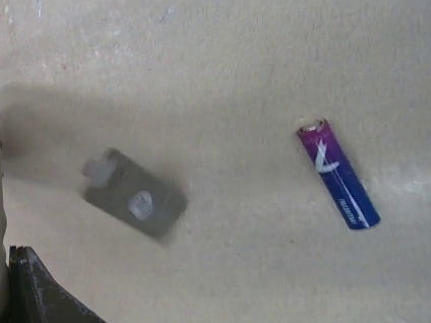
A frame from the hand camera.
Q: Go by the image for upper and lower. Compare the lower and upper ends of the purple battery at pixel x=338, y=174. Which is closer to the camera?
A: the upper end
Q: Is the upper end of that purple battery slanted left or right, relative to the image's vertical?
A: left
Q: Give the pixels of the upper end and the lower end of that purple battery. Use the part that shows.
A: x=311, y=123 and x=366, y=228
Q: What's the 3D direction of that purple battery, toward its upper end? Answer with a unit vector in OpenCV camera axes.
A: [-0.44, -0.87, -0.24]
